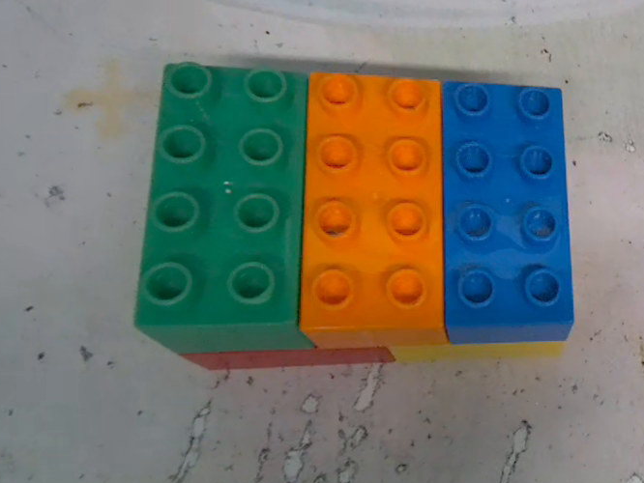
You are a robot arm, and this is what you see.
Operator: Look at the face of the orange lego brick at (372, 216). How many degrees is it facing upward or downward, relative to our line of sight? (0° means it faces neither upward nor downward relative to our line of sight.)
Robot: 21° upward
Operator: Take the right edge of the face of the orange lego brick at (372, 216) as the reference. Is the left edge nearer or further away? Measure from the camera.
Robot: Further away
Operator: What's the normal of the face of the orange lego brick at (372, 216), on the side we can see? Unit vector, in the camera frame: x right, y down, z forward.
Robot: [-0.22, -0.33, -0.92]
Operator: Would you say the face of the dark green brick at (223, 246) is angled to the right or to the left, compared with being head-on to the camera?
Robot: To the left
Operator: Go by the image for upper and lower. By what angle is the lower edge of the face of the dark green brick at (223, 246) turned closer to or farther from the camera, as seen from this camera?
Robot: 23° closer to the camera
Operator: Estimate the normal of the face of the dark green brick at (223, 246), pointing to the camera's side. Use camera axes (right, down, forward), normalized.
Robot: [-0.21, -0.38, -0.90]
